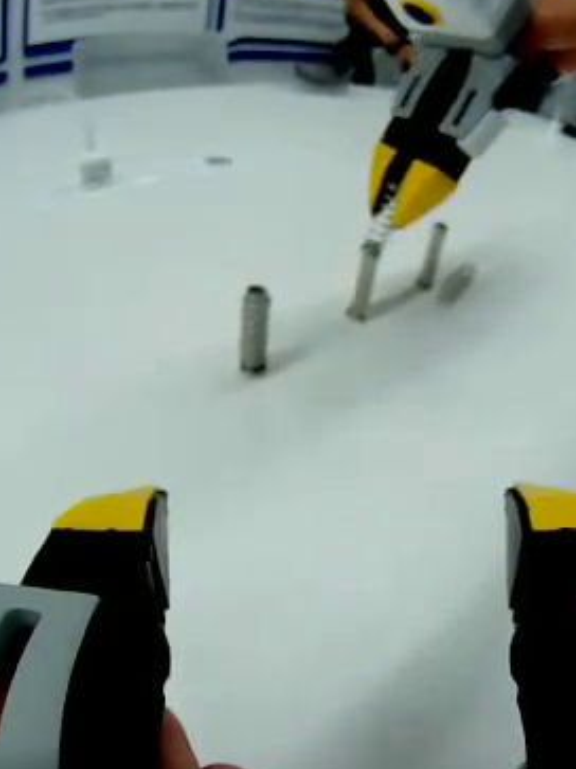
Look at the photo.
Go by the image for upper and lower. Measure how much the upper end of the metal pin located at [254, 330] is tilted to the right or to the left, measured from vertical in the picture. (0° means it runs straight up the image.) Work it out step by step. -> Ends: upper [258, 287]; lower [251, 374]
Result: 4° right
